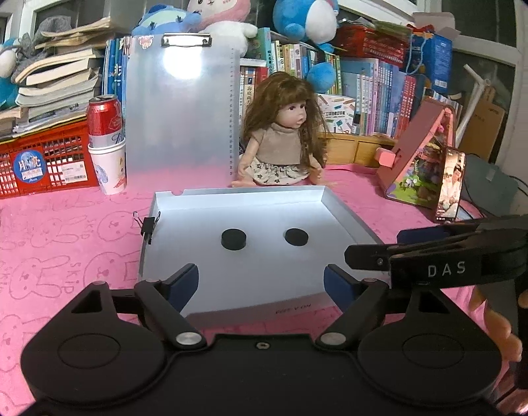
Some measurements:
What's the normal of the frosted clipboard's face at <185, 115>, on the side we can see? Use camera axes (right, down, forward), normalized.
(0.30, 0.23, -0.92)
